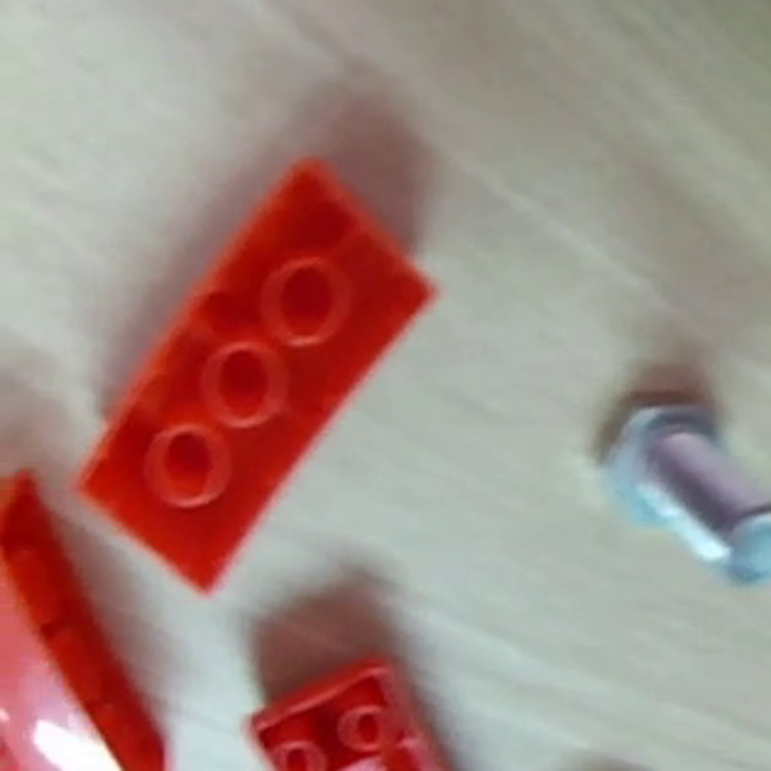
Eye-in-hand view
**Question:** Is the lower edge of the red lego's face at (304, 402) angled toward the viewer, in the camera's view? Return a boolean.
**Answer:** False

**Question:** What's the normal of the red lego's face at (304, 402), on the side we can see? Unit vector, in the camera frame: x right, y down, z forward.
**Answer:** x=0.16, y=0.24, z=-0.96

